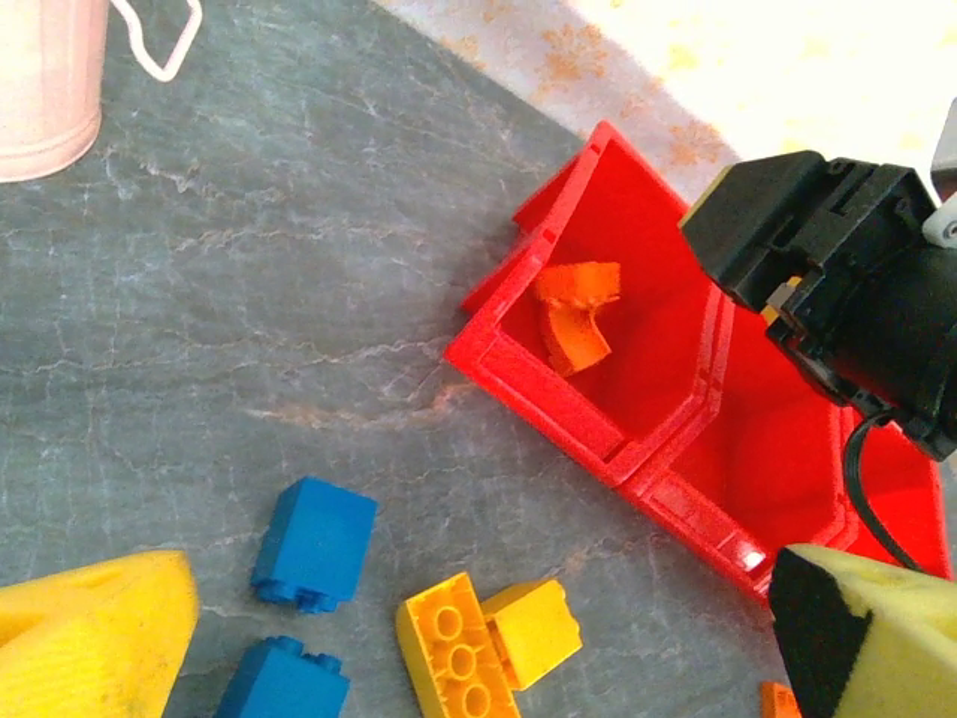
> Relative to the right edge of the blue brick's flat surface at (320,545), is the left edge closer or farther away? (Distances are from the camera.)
Closer
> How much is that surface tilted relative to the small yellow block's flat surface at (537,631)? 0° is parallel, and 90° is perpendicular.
0°
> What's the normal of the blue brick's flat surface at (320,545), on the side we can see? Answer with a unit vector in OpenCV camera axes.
(0.55, -0.38, -0.75)
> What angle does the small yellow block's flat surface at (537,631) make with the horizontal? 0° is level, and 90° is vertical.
0°
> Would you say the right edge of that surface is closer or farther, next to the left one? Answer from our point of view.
Farther
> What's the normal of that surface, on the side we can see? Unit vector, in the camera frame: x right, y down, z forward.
(0.55, -0.38, -0.75)
